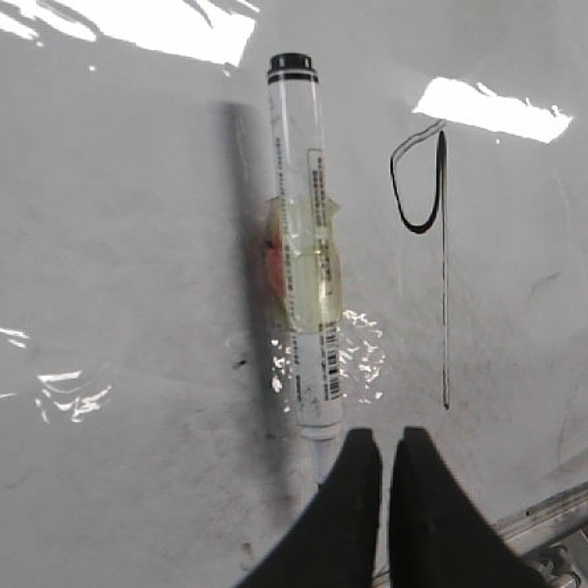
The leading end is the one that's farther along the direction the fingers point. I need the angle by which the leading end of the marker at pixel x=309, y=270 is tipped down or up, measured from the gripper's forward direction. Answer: Up by 74 degrees
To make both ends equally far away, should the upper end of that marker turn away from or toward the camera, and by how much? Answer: Turn it away from the camera by 2 degrees
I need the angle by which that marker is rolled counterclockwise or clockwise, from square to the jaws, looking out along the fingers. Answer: Counterclockwise by 6 degrees
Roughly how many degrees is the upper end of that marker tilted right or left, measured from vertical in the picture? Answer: Left by 5 degrees
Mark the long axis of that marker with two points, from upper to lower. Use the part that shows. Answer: x=291, y=53 and x=325, y=481
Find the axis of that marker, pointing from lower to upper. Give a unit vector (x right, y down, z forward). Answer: x=-0.08, y=-0.99, z=-0.07
